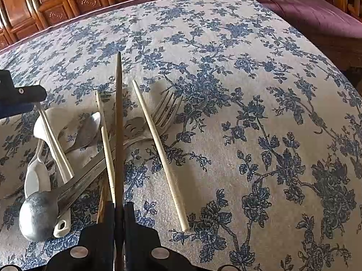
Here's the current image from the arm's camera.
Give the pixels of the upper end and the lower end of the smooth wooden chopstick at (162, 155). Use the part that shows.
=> (133, 79) and (187, 231)
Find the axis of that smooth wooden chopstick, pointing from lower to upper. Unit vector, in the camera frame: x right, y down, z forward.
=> [-0.33, -0.71, 0.62]
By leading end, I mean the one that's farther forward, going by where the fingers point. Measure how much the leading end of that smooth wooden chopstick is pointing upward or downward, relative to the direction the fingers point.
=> 36° upward.
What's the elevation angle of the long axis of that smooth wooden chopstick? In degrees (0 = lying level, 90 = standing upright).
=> 2°.
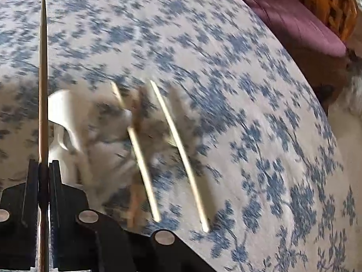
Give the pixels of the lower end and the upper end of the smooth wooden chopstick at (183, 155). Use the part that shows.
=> (206, 232) and (151, 80)
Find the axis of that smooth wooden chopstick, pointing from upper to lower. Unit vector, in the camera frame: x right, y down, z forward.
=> [0.35, 0.79, -0.50]
